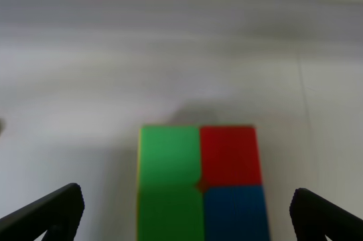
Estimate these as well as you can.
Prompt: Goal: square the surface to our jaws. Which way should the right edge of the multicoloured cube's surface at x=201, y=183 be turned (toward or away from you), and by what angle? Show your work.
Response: Normal (right, down, forward): (0.08, -0.32, -0.94)
Line between the fingertips: (1.00, 0.02, -0.03)
Result: turn it 6 deg toward me

